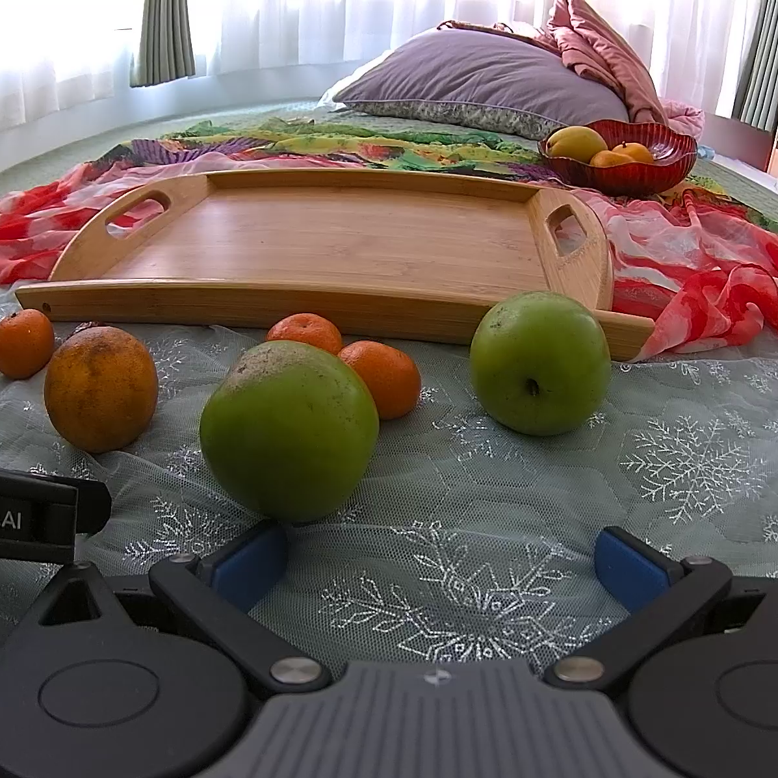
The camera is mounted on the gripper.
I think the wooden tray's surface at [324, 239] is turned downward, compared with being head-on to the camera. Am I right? No.
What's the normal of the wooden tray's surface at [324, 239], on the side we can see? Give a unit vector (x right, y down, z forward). x=0.01, y=-0.78, z=-0.62
